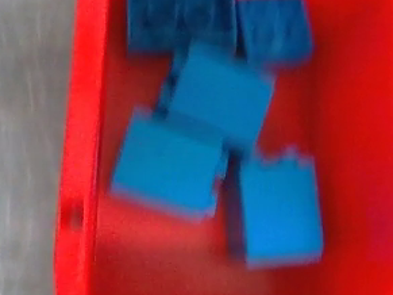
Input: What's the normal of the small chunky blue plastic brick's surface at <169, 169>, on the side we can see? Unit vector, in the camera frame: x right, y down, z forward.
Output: (0.21, -0.18, -0.96)
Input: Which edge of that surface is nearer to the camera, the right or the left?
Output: Left
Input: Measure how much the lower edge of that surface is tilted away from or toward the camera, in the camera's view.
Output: 8° toward
